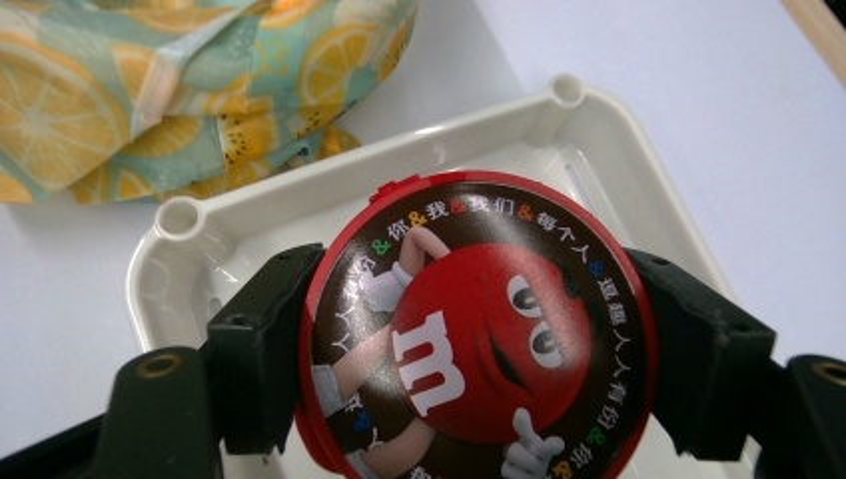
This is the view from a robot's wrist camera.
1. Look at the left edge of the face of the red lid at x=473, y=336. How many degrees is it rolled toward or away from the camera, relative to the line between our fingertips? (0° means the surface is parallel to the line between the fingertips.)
1 deg toward.
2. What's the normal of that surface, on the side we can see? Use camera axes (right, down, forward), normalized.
[0.02, -0.10, -0.99]
